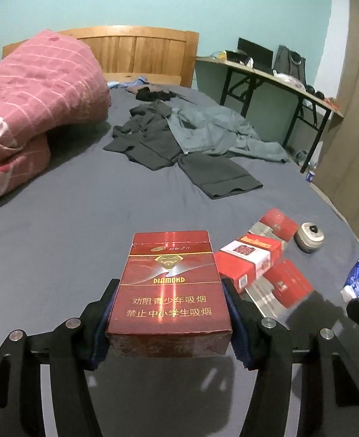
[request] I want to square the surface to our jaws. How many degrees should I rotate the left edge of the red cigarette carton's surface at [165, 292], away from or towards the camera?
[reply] Turn it 5 degrees towards the camera
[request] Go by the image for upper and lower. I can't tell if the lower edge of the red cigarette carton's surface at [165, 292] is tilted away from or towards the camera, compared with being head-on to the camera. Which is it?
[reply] Towards
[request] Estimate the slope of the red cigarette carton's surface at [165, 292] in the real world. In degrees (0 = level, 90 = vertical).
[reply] 22 degrees
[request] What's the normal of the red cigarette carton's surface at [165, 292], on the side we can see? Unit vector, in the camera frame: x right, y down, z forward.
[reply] (-0.05, -0.91, -0.42)
